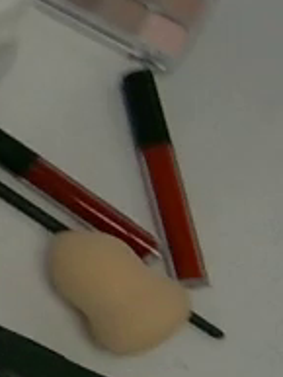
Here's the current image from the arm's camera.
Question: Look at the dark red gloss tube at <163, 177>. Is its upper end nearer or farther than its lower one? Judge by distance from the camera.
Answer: Farther

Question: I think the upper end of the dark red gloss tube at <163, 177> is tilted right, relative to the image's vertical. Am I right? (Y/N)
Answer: N

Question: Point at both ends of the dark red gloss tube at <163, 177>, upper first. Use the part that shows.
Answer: <134, 72> and <192, 285>

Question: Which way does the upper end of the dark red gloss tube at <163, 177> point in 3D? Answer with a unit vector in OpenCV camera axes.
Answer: x=-0.21, y=-0.95, z=0.23

